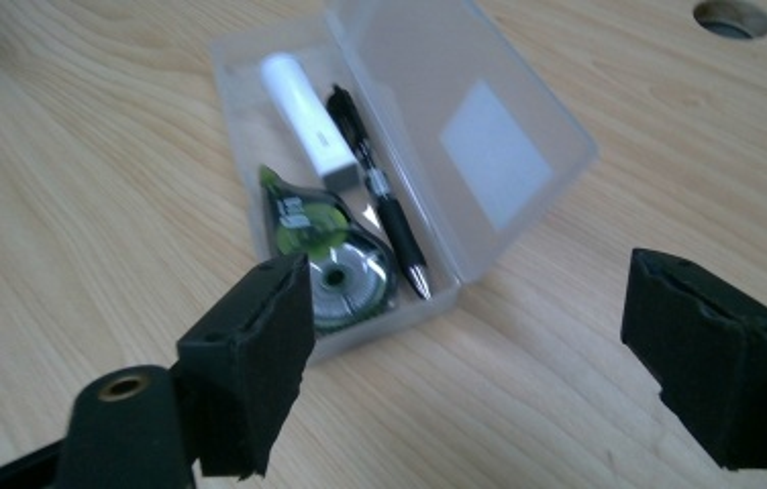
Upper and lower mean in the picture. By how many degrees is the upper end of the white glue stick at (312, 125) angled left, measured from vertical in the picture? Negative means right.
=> 32
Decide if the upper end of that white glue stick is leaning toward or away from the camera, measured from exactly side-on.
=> Away
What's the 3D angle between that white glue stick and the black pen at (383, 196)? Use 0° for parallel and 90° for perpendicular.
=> 10 deg
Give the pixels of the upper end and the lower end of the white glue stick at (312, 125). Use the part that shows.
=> (268, 56) and (351, 187)
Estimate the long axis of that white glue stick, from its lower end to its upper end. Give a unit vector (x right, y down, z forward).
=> [-0.46, -0.74, 0.48]
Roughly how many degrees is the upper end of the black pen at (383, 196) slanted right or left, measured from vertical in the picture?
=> 24 deg left
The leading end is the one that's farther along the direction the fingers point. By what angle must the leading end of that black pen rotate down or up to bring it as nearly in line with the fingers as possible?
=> Turn it 38 deg down
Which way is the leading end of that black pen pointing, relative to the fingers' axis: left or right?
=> Left
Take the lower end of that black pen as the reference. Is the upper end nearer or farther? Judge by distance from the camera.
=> Farther
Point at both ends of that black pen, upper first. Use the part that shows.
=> (334, 87) and (428, 298)
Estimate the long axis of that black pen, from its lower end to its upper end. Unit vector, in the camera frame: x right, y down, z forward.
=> [-0.31, -0.77, 0.56]
